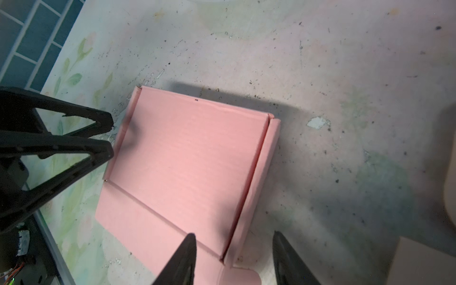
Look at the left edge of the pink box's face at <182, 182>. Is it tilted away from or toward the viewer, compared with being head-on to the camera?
Away.
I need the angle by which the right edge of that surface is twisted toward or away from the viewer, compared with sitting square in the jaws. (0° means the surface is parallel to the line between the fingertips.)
Toward by 22°.
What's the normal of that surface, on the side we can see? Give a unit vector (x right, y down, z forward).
(-0.39, -0.22, -0.89)
